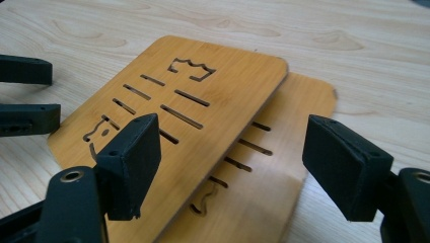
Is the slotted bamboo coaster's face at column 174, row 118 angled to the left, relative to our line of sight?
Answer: Yes.
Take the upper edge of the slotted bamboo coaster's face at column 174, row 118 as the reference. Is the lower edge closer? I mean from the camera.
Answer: Yes.
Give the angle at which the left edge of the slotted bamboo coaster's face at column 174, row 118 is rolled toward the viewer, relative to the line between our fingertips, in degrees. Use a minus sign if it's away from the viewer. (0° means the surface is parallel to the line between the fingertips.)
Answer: -15
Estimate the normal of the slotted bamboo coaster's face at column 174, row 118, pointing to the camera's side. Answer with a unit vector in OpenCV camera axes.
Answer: x=-0.26, y=-0.54, z=-0.80
